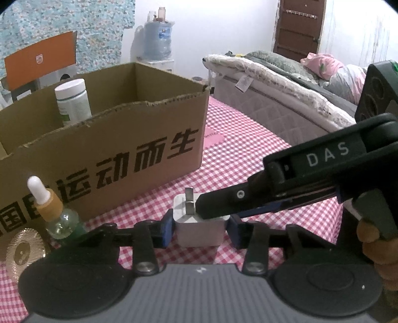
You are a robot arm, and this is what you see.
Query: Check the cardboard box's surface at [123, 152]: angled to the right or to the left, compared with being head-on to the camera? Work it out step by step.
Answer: Normal (right, down, forward): [0.60, 0.57, -0.57]
Result: Right
